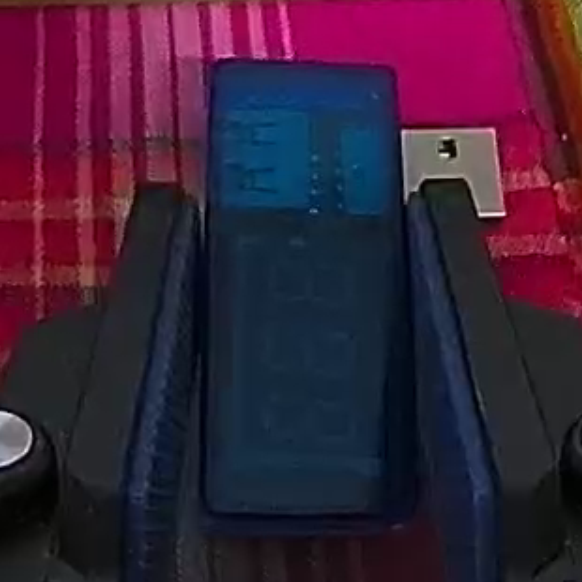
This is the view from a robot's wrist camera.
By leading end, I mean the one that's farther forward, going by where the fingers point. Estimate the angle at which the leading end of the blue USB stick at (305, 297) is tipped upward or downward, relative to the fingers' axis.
39° up
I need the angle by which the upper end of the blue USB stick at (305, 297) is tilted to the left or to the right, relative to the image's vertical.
2° left
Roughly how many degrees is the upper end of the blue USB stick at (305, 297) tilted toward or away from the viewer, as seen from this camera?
18° away
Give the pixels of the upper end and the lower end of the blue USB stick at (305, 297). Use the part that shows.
(297, 60) and (312, 534)
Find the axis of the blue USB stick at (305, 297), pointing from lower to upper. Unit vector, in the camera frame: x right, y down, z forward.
x=-0.02, y=-0.95, z=0.30
